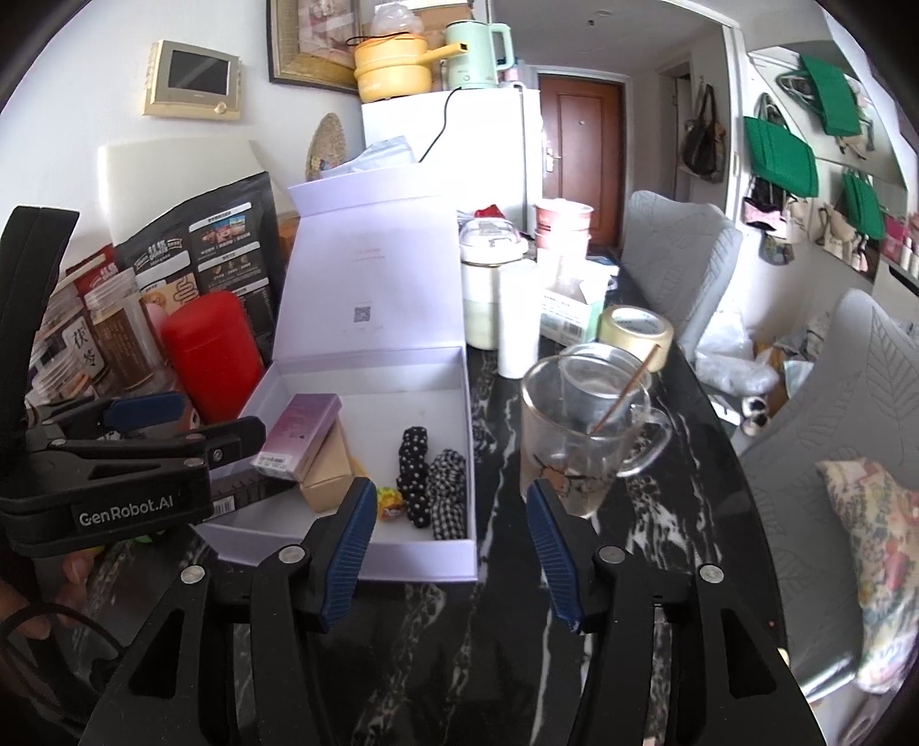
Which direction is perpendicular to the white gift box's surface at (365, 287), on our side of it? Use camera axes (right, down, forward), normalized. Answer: x=-0.04, y=-0.31, z=-0.95
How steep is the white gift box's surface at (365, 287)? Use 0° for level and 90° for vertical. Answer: 36 degrees
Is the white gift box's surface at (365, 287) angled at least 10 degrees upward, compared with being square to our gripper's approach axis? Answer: yes
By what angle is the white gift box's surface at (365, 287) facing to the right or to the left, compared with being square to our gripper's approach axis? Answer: 4 degrees left
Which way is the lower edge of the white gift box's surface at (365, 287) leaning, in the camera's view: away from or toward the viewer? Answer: toward
